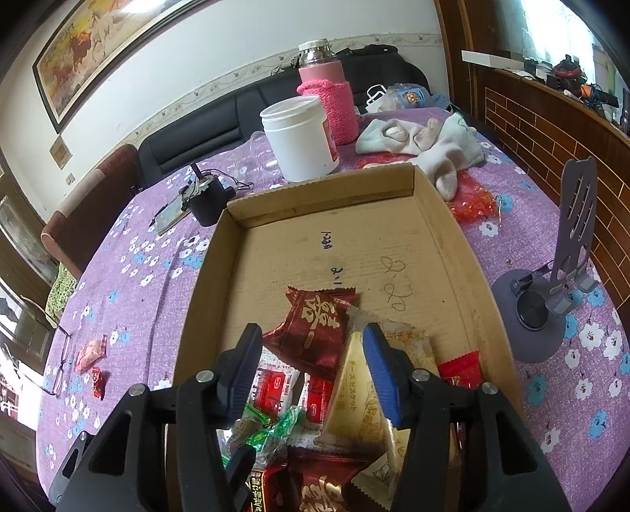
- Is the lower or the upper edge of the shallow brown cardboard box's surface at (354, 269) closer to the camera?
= The lower edge
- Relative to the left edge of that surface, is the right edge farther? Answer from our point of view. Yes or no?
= No
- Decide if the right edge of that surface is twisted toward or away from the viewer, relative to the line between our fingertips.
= Toward the viewer
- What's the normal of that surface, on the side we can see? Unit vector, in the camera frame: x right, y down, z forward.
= x=-0.26, y=-0.61, z=-0.74
